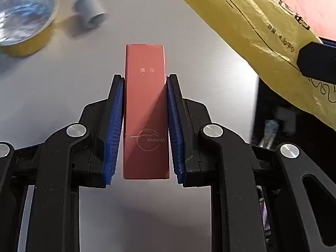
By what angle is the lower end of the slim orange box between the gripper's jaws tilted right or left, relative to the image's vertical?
1° right
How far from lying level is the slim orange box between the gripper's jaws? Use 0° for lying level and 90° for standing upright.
11°
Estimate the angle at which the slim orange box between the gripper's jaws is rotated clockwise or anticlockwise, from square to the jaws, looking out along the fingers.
1° anticlockwise
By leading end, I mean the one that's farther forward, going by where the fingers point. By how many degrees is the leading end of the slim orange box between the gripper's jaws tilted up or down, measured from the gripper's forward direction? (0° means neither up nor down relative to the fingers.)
47° up
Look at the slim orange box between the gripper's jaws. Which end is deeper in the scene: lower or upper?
Upper
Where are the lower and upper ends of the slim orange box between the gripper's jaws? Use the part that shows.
(147, 180) and (144, 43)
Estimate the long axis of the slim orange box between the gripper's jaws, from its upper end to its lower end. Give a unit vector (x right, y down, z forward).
x=0.04, y=0.99, z=-0.09
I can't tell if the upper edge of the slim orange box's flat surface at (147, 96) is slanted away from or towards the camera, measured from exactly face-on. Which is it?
Away
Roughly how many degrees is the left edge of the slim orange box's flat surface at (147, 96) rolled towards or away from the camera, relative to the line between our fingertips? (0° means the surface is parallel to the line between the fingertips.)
4° towards
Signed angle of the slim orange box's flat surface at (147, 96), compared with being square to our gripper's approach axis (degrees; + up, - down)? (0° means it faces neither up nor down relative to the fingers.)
45
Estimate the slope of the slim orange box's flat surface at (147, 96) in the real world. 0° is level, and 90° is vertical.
10°
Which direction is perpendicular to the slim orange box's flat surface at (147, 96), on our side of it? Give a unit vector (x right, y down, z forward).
x=0.16, y=-0.13, z=-0.98
